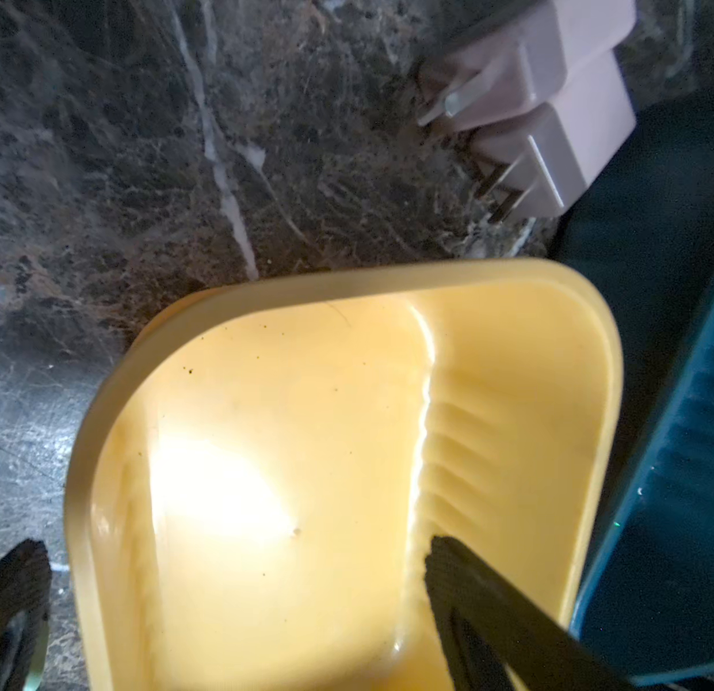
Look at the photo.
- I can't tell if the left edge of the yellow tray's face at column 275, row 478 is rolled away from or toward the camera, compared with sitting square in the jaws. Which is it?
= Toward.
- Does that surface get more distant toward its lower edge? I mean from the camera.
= Yes.
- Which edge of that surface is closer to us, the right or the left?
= Left.
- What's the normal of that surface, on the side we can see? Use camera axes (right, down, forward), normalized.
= (0.51, 0.26, -0.82)
